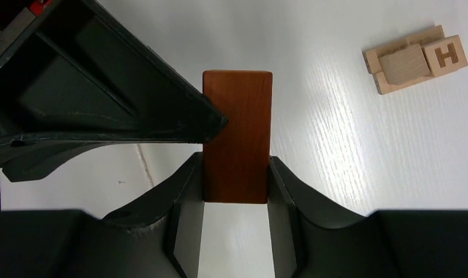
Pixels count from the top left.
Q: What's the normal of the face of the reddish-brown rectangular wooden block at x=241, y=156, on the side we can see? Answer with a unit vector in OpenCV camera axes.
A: x=-0.03, y=0.28, z=-0.96
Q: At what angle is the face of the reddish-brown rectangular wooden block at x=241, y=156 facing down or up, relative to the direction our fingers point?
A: 36 degrees up
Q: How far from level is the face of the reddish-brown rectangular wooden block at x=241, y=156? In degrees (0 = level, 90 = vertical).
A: 11 degrees
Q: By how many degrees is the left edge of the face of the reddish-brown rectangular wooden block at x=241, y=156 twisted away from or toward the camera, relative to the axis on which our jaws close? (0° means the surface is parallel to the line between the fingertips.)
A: 1 degree away from the camera
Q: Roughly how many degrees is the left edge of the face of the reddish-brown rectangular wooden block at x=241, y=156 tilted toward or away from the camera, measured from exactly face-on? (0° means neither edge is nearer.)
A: 0 degrees
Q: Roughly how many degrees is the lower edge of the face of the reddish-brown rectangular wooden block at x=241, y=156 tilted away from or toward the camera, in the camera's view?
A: 20 degrees away from the camera
